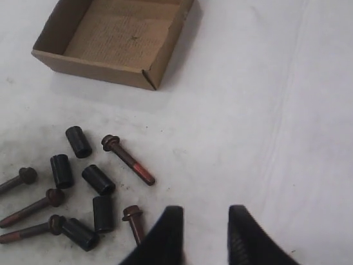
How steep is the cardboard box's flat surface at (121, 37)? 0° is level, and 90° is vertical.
0 degrees
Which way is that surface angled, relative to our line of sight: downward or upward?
up
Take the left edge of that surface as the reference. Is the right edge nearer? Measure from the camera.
yes
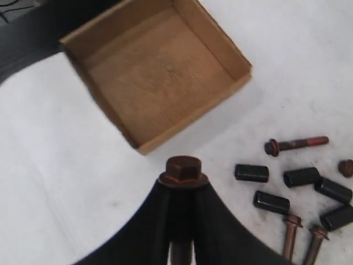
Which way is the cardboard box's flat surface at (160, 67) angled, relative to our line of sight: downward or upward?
up
